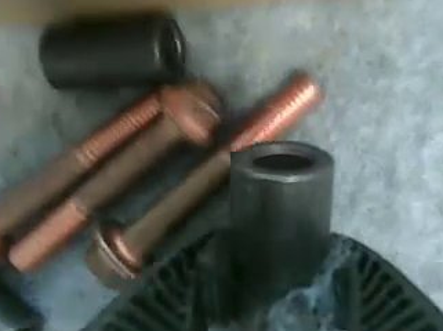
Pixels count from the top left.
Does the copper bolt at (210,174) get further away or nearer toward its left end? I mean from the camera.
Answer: further away
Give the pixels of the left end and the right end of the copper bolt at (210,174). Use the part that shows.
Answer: (97,277) and (313,80)
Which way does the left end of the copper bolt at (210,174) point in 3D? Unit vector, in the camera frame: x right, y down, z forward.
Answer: [-0.71, 0.66, 0.24]
